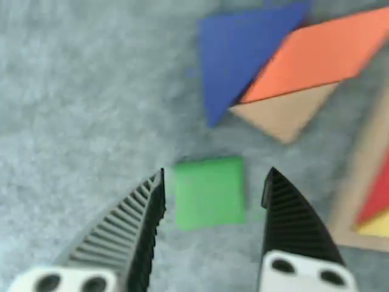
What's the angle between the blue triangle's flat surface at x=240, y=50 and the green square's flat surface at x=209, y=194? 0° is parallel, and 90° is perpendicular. 1 deg
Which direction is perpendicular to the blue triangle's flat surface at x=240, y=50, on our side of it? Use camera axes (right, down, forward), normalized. [0.01, 0.31, -0.95]
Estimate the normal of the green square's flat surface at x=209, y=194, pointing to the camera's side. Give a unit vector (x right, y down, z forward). [0.03, 0.30, -0.95]
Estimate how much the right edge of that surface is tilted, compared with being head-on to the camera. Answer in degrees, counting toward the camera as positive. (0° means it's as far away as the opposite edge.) -5
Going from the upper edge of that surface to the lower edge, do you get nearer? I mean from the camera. No
